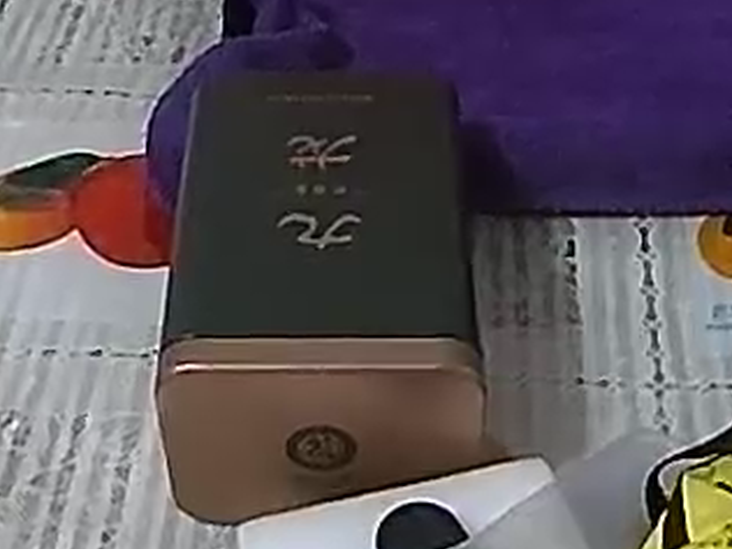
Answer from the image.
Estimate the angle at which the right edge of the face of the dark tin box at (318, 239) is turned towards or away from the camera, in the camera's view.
2 deg towards the camera
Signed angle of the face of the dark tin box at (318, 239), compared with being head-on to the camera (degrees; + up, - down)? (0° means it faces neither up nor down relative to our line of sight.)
46
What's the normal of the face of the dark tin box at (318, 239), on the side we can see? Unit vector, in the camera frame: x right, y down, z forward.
(-0.01, -0.71, -0.71)
